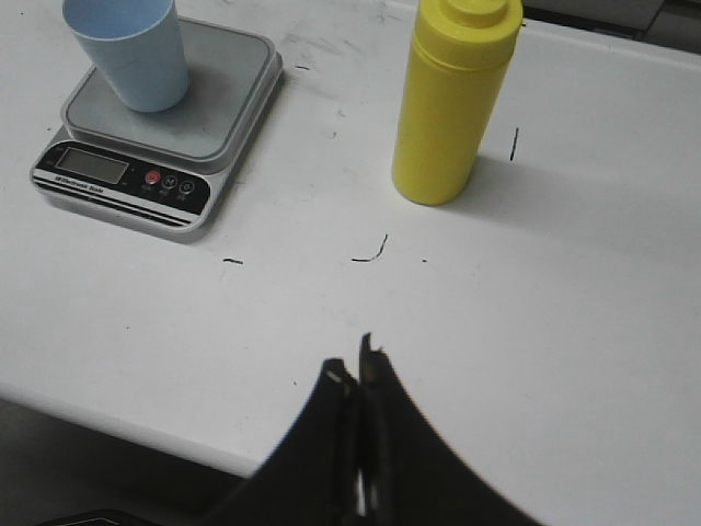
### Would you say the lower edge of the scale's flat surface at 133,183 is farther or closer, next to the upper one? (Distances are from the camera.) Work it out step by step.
Normal (right, down, forward): [-0.01, -0.36, -0.93]
Result: closer

